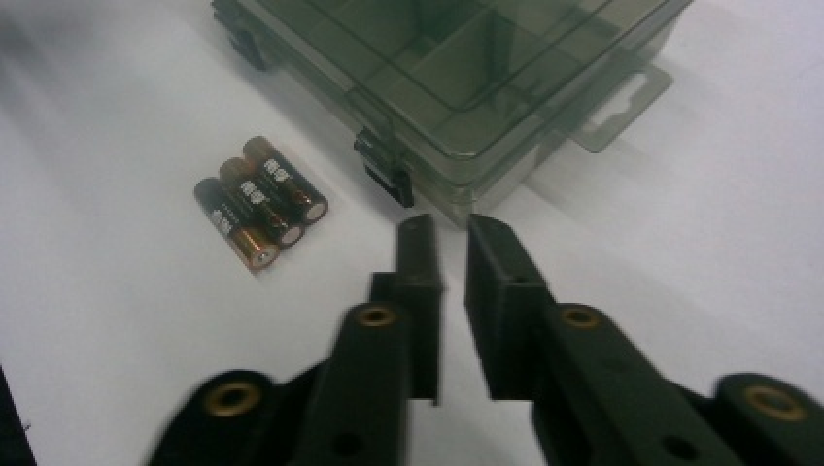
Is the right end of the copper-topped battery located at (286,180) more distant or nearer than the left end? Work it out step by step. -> Ends: right (322,216); left (247,142)
Axis, left to right (right, down, forward): x=0.70, y=0.62, z=-0.35
Result: nearer
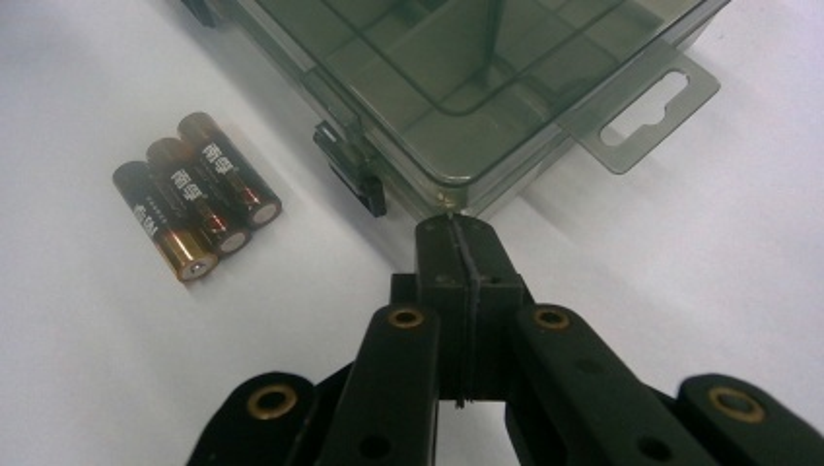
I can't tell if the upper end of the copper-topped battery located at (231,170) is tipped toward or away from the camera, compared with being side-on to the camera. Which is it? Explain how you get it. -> Ends: upper (187,116); lower (272,219)
Axis, lower to upper (right, down, forward): x=-0.66, y=-0.70, z=0.26
Result: away from the camera
